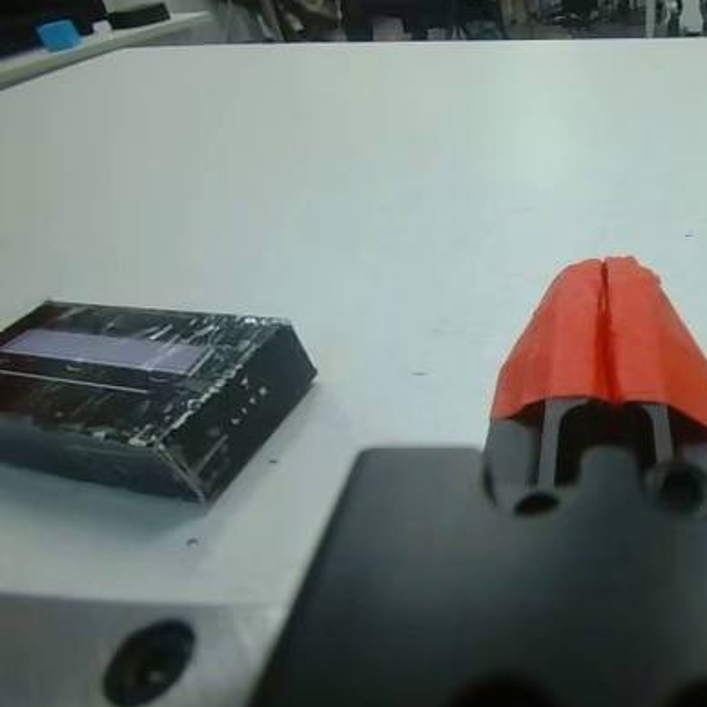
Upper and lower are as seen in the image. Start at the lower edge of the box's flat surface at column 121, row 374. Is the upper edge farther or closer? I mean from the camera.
Farther.
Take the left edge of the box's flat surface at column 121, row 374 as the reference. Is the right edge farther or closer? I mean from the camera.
Closer.
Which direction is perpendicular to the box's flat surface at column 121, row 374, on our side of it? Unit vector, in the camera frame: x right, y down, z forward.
[-0.32, -0.75, -0.58]
